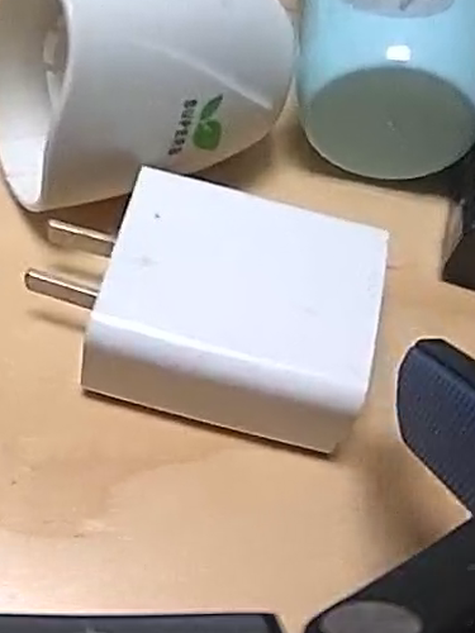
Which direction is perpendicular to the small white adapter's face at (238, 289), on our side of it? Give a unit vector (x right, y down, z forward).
x=0.16, y=-0.43, z=-0.89
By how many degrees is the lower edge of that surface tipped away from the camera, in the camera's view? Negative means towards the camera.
-27
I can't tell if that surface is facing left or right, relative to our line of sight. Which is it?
Right.
